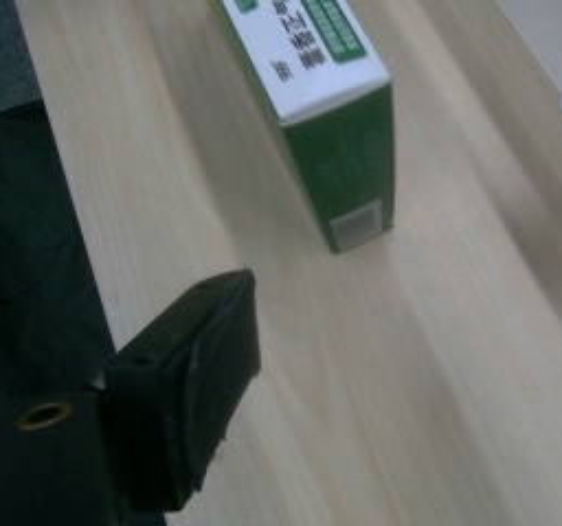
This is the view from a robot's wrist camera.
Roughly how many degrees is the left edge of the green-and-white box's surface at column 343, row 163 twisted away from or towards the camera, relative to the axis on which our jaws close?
towards the camera by 28°

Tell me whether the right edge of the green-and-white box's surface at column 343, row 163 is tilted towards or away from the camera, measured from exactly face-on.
away from the camera

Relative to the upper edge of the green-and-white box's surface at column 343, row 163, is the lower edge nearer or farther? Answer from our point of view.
farther

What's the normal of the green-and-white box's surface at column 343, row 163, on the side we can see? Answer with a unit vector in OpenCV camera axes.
x=0.39, y=0.84, z=-0.38

